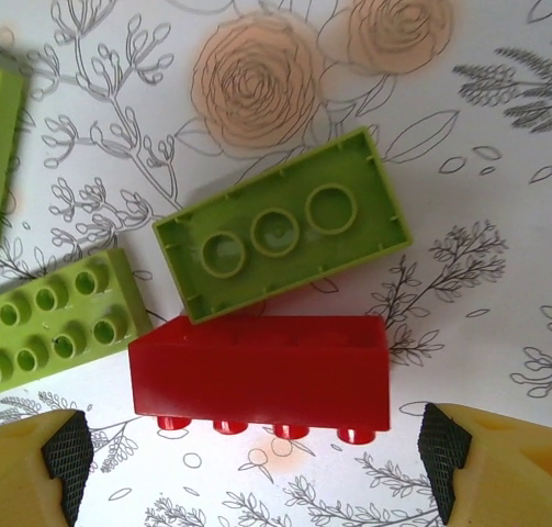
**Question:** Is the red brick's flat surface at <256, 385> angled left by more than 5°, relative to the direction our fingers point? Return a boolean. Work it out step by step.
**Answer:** Normal (right, down, forward): x=-0.23, y=0.12, z=-0.97
Fingers: x=-0.06, y=-0.42, z=0.90
Result: true

